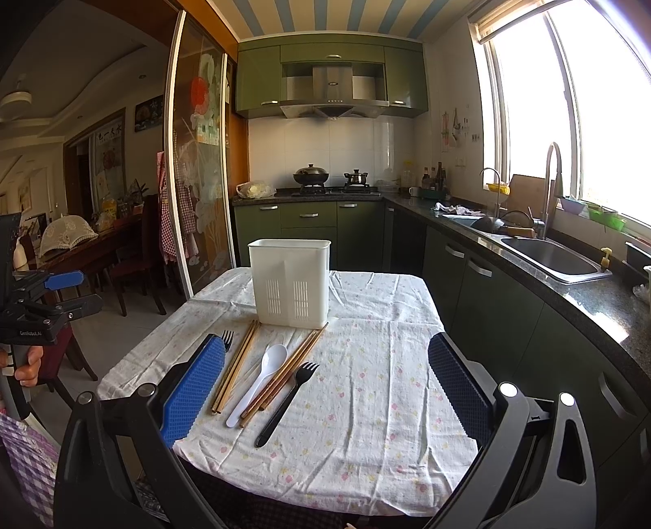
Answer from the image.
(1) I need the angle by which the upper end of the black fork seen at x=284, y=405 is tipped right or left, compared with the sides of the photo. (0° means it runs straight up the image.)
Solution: 33 degrees right
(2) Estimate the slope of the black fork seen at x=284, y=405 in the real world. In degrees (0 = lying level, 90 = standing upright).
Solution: 4 degrees
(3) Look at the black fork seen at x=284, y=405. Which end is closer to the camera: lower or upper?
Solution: Lower
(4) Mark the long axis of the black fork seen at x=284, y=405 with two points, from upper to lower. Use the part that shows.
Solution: x=312, y=360 and x=256, y=447
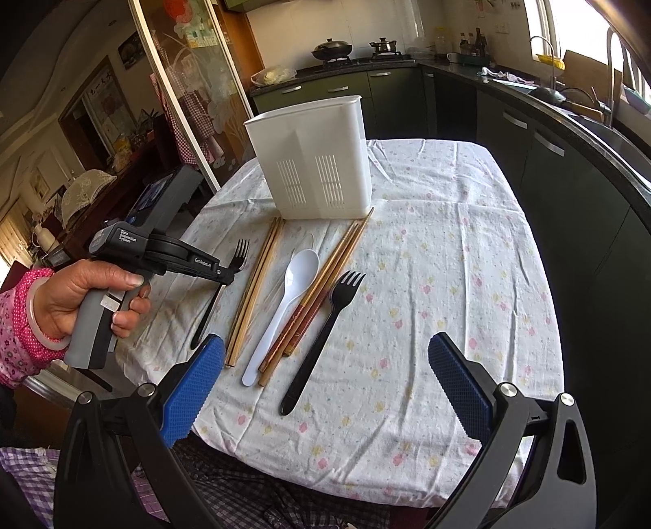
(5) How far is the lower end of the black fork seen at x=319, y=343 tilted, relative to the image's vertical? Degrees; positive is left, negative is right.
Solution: 26
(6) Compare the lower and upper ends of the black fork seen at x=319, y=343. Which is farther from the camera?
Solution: Upper
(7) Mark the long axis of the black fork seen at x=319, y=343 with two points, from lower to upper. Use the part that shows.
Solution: x=282, y=415 and x=354, y=269
